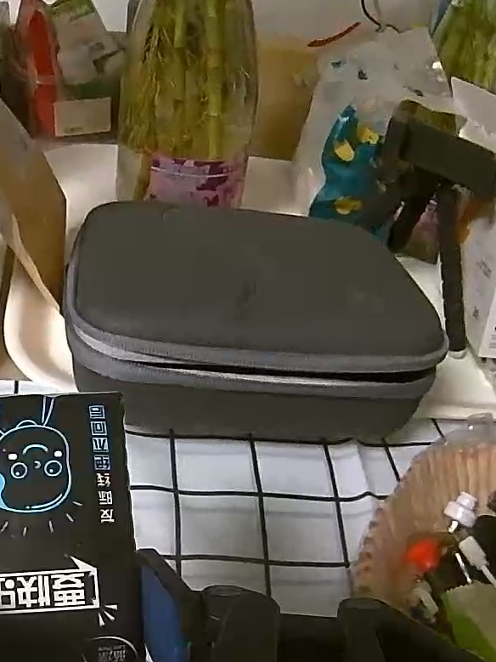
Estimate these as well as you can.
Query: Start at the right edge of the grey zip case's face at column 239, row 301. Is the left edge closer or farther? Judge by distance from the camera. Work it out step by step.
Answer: Normal (right, down, forward): [0.16, -0.77, -0.61]
Result: closer
